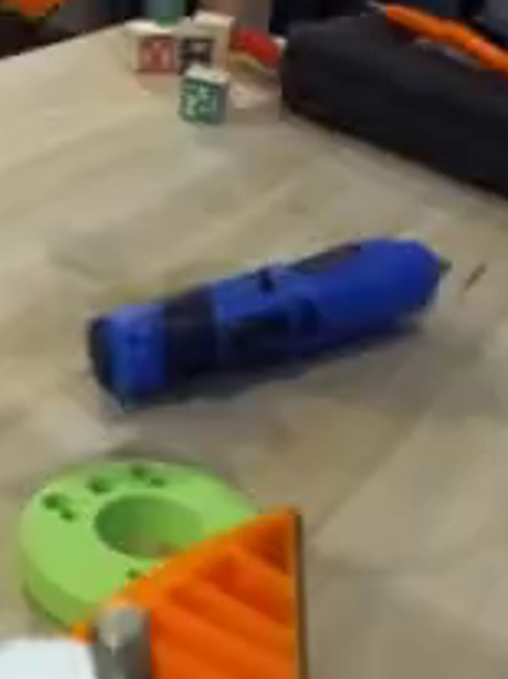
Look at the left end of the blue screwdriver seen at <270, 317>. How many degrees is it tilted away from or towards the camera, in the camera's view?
39° towards the camera

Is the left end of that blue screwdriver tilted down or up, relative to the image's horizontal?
Down

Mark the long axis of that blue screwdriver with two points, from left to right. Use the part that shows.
<94, 372> and <446, 262>

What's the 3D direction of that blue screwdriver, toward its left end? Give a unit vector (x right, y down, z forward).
[-0.76, 0.25, -0.60]

